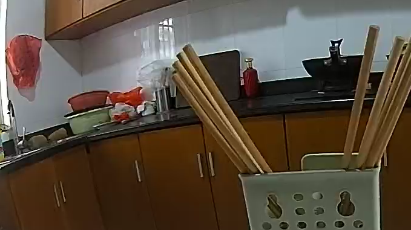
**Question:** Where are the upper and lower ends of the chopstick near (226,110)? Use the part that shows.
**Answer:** (184,45) and (269,173)

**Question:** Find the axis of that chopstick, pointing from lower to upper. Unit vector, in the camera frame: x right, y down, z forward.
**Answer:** (-0.57, -0.81, -0.14)

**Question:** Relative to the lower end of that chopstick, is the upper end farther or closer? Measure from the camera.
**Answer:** Closer

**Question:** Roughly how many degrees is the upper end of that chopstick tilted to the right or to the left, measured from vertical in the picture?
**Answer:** 33 degrees to the left

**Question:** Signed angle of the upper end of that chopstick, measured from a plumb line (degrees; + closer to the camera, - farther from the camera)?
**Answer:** 7

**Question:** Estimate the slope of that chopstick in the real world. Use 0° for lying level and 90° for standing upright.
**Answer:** 62 degrees

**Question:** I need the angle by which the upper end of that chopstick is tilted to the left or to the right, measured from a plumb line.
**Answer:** 27 degrees to the left

